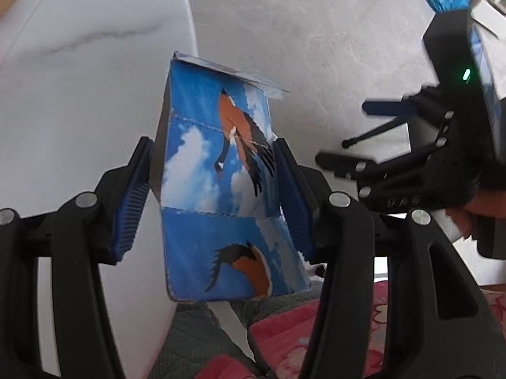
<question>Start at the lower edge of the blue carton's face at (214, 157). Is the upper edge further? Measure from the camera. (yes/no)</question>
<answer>yes</answer>
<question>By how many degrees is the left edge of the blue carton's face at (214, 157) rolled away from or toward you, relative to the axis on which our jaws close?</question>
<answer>toward by 25 deg</answer>
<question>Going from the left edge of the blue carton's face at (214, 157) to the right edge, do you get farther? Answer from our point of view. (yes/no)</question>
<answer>yes</answer>
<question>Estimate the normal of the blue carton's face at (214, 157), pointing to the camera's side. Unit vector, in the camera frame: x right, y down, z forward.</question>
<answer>(0.55, -0.20, -0.81)</answer>
